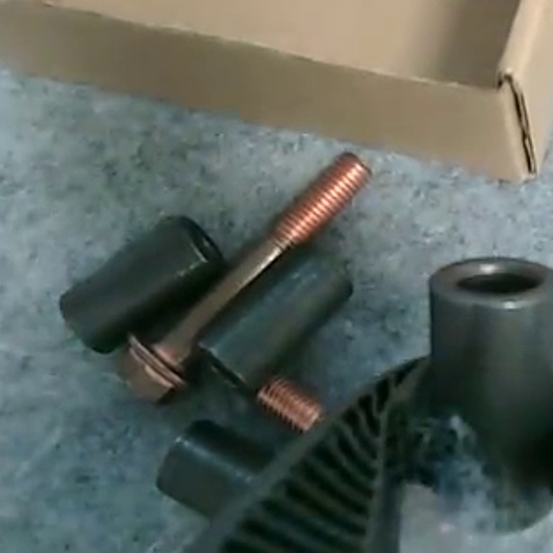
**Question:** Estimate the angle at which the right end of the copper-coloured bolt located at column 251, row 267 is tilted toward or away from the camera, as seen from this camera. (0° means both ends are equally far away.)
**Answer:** 3 deg away from the camera

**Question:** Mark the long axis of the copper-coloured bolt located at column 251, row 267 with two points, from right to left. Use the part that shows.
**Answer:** column 361, row 160 and column 128, row 387

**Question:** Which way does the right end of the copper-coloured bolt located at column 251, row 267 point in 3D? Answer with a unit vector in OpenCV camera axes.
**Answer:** (0.69, -0.72, 0.06)

